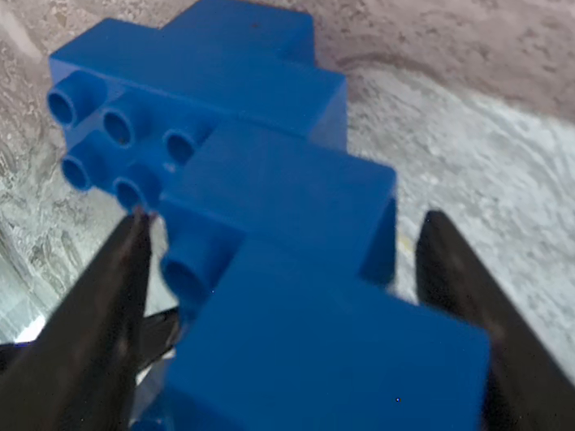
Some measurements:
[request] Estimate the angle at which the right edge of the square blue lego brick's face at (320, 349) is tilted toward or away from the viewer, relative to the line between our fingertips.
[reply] toward by 2 degrees
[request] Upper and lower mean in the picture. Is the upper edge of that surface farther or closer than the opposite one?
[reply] farther
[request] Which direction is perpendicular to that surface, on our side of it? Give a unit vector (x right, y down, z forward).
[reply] x=-0.02, y=-0.65, z=-0.76
